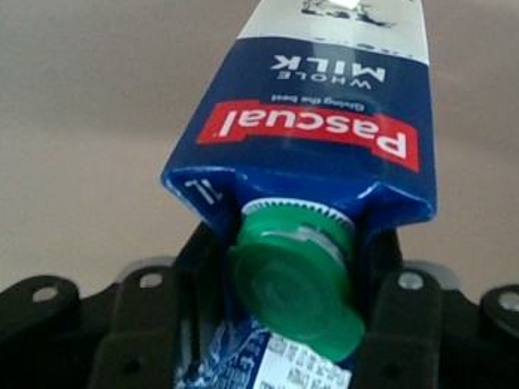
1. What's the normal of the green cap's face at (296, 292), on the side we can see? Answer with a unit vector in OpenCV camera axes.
[-0.42, 0.52, -0.74]
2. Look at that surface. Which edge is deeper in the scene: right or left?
the left edge
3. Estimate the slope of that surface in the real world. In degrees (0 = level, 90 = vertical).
14°
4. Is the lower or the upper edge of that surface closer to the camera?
the upper edge
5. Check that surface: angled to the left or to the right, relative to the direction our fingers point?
to the left
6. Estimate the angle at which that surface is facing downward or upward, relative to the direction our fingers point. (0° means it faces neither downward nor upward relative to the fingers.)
downward by 13°
